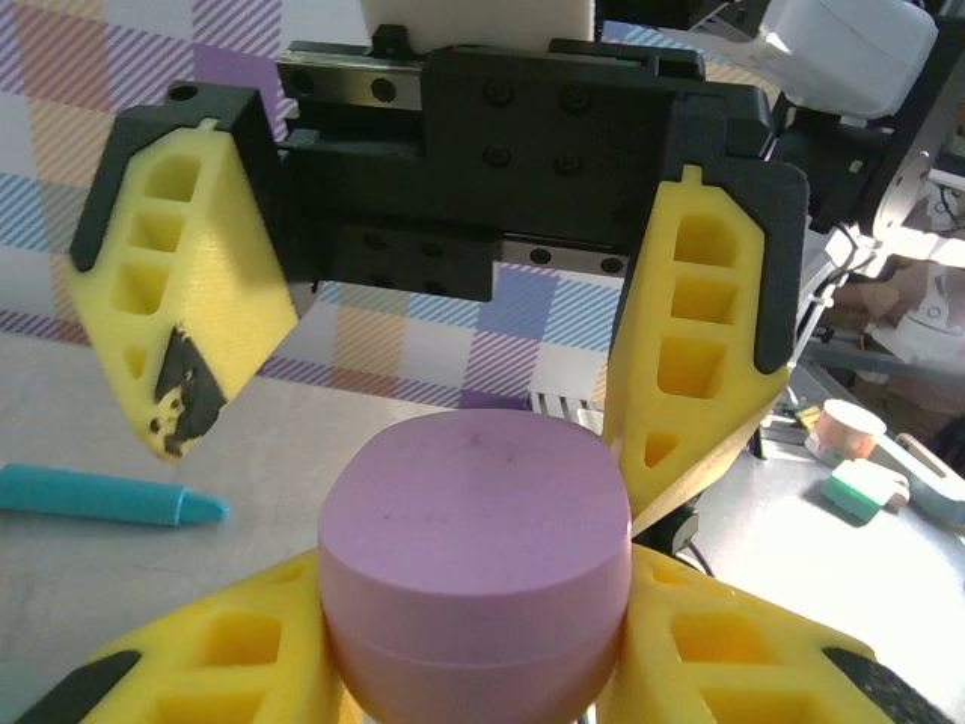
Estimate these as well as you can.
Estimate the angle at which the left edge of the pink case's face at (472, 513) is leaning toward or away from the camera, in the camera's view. 0°
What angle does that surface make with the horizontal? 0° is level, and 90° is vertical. 13°
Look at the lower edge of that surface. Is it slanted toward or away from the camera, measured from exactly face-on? toward
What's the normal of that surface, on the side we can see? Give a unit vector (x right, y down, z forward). x=0.00, y=-0.92, z=-0.39
